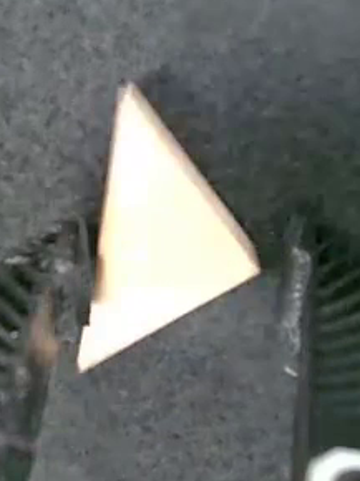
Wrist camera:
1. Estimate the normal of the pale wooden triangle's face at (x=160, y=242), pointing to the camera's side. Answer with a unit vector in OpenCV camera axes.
x=-0.02, y=0.50, z=-0.87
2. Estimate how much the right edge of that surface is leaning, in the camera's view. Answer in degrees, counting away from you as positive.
-3
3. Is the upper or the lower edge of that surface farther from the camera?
Lower.
